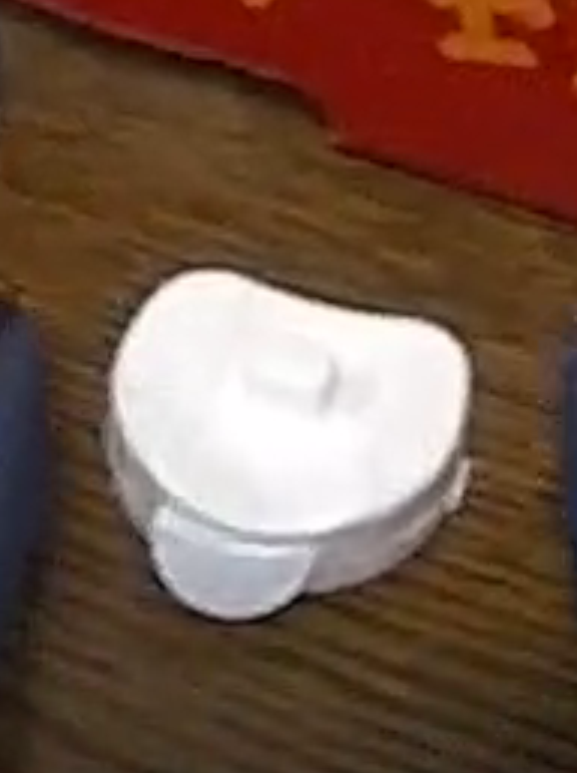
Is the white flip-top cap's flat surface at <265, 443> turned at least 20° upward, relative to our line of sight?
yes
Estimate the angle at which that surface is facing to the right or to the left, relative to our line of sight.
2° right
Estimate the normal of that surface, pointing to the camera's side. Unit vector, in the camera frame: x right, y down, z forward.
x=0.03, y=-0.61, z=-0.79
